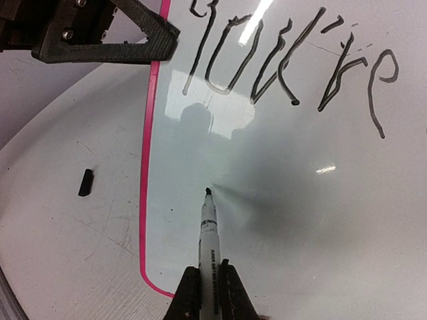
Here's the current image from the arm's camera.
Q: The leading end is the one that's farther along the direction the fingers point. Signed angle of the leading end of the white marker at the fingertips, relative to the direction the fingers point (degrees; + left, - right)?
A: 0
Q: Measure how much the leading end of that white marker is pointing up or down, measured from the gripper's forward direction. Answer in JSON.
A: {"direction": "up", "degrees": 2}
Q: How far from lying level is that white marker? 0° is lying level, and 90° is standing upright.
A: 28°
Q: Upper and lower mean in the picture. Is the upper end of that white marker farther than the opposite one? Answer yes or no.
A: Yes
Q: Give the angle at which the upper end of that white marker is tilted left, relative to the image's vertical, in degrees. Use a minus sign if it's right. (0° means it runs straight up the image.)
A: 1
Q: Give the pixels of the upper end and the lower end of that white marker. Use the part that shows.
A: <208, 188> and <210, 319>
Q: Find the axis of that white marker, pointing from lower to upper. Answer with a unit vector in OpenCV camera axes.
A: x=-0.03, y=-0.47, z=0.88
